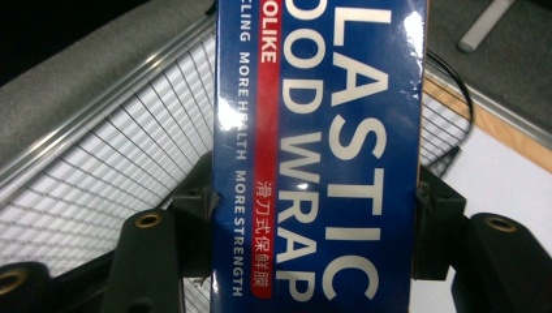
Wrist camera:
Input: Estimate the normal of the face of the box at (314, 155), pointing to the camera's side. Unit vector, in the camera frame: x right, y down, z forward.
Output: x=0.01, y=0.11, z=-0.99
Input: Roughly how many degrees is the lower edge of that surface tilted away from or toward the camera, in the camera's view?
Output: away from the camera by 6 degrees
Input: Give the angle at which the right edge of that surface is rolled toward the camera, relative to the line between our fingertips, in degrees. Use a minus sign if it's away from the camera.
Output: 0
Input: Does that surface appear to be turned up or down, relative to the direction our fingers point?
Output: up
